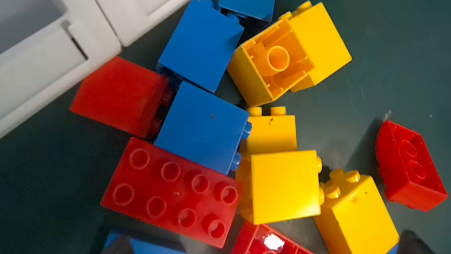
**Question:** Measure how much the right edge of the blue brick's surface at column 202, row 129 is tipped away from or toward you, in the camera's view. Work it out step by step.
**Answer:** Normal (right, down, forward): [0.20, 0.02, -0.98]
Result: 8 degrees away from me

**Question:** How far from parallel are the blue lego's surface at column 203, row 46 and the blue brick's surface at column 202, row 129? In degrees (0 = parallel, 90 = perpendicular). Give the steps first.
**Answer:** Normal (right, down, forward): [0.23, 0.02, -0.97]
Other normal: [0.20, 0.02, -0.98]
Result: 2 degrees

